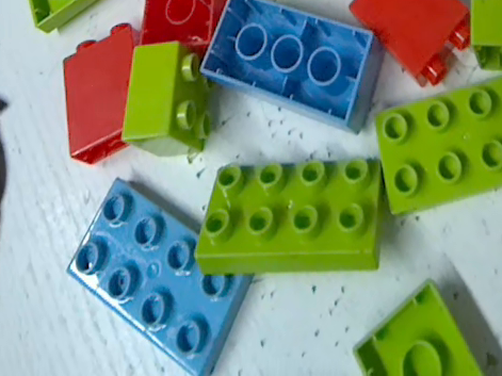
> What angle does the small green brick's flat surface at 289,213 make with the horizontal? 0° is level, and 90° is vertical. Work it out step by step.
Normal (right, down, forward): x=-0.28, y=-0.58, z=-0.76
Up: x=-0.35, y=-0.14, z=-0.93
Result: 27 deg
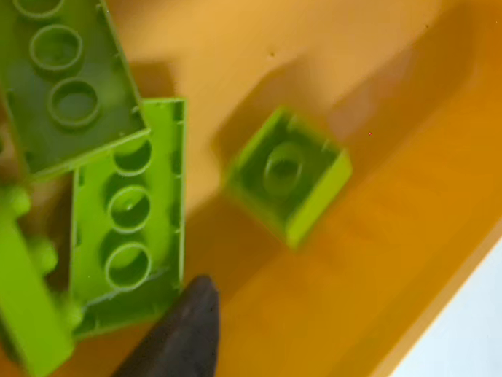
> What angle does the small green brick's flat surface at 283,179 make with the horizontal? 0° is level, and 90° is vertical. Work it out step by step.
Normal (right, down, forward): x=-0.21, y=-0.19, z=-0.96
Up: x=0.31, y=0.14, z=-0.94
Result: 36 deg
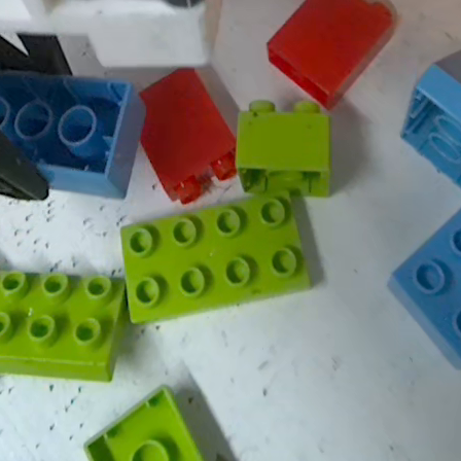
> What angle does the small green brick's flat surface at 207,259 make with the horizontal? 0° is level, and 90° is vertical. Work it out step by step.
Normal (right, down, forward): x=-0.11, y=-0.21, z=-0.97
Up: x=-0.11, y=-0.21, z=-0.97
Result: 0 deg
